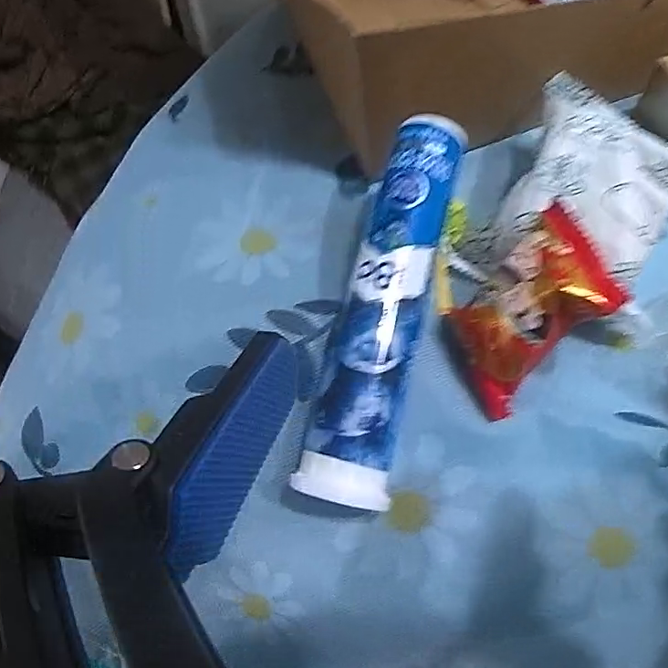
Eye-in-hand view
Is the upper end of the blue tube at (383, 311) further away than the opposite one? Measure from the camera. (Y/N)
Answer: Y
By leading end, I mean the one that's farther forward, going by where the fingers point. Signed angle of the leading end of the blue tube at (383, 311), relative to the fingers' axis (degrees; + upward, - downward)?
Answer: 43
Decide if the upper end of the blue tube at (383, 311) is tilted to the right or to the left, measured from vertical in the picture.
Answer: right
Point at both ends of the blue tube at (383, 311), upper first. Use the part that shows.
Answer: (435, 114) and (339, 508)
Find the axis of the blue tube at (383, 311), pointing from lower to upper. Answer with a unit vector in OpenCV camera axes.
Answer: [0.26, -0.94, 0.21]
